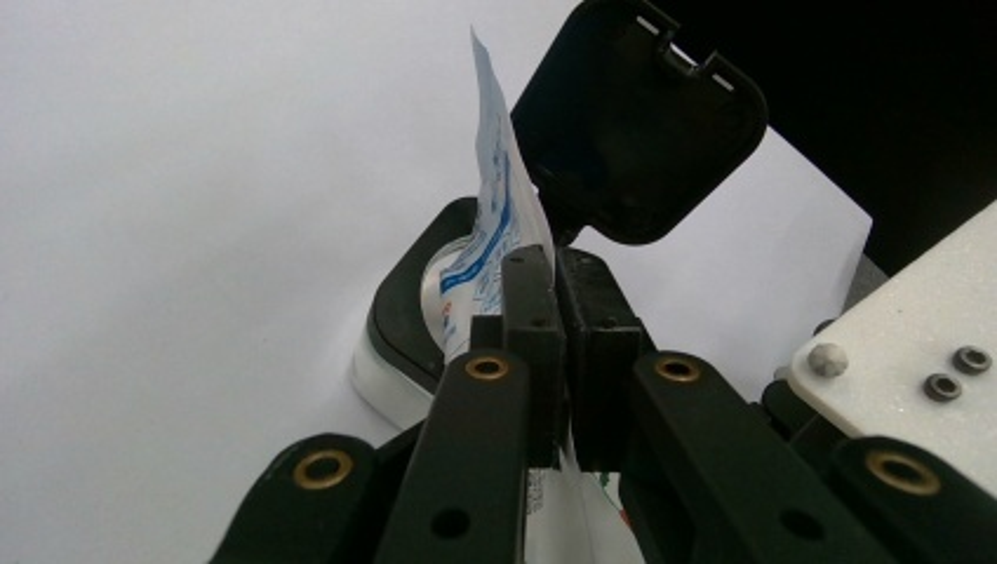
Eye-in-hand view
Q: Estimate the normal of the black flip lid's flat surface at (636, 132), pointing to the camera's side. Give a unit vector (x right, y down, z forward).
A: x=-0.39, y=0.56, z=-0.74
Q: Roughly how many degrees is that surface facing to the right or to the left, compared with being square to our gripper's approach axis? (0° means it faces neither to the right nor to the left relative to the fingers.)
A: to the left by 24 degrees
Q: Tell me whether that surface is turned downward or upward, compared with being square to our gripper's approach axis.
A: downward
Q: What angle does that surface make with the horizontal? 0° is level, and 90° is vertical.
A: 76 degrees
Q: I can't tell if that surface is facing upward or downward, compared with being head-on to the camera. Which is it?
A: downward
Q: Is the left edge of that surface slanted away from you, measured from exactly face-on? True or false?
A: true
